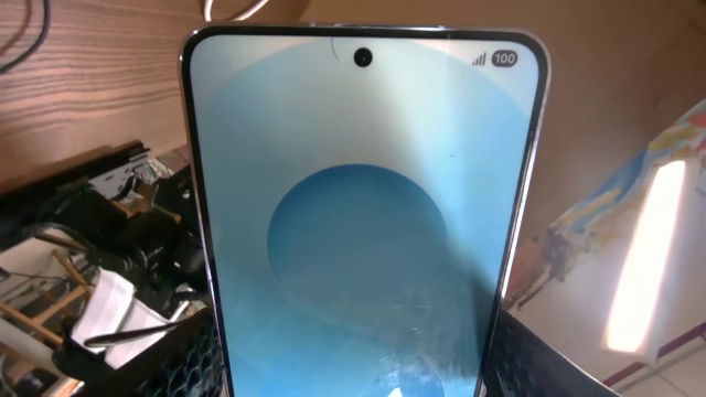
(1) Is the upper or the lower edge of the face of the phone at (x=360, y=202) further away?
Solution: Lower.
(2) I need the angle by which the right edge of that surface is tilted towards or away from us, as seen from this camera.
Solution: 0 degrees.
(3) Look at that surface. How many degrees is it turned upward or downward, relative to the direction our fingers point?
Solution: Up by 7 degrees.
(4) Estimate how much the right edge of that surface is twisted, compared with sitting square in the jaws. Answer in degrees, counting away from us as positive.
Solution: -1
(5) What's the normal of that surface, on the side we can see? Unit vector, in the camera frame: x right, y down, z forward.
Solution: [-0.02, 0.33, -0.94]
